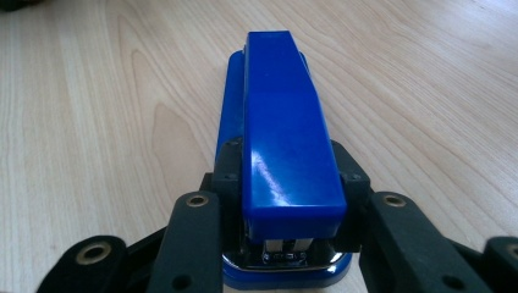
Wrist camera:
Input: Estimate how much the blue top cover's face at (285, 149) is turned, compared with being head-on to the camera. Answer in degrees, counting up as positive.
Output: 39
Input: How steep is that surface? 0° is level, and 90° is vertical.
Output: 6 degrees
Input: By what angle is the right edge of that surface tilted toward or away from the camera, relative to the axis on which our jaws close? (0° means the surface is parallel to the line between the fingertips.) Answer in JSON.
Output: {"direction": "none", "degrees": 0}
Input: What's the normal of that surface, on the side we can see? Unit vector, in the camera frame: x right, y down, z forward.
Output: x=0.00, y=-0.64, z=-0.77
